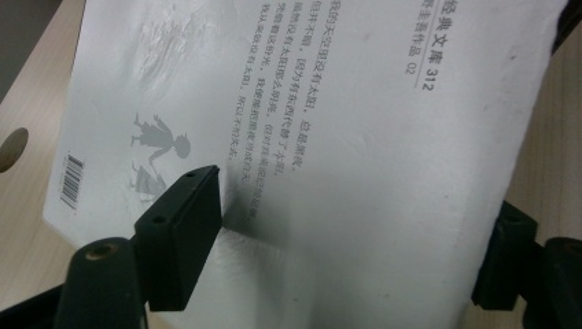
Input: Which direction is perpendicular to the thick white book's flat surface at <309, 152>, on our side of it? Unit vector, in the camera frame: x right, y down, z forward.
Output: x=-0.51, y=-0.06, z=-0.86
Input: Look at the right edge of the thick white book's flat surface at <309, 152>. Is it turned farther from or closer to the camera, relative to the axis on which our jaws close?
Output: Closer to the camera.
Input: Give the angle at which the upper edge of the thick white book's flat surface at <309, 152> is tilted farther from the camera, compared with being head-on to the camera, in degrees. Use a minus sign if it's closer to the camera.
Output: 6
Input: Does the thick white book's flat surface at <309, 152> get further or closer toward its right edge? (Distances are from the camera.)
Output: Closer.
